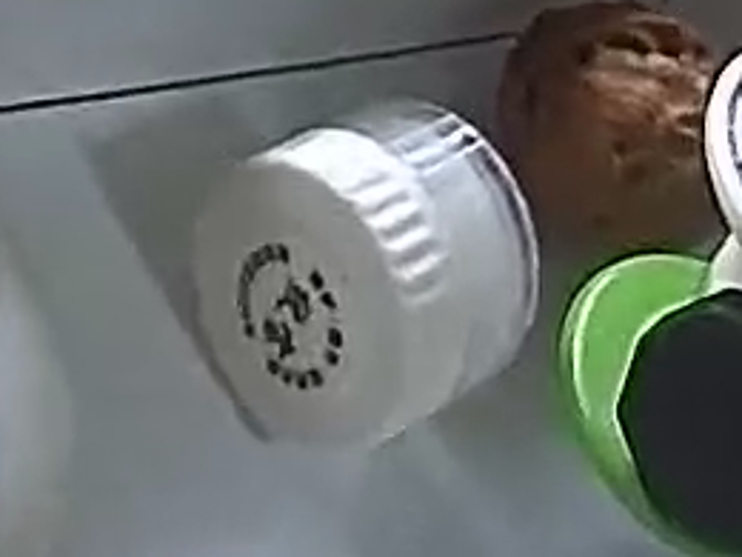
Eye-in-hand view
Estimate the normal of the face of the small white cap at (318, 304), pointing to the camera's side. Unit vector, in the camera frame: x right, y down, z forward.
[-0.64, 0.34, -0.69]
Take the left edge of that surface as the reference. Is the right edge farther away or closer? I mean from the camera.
closer
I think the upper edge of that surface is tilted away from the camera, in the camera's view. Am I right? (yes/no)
no
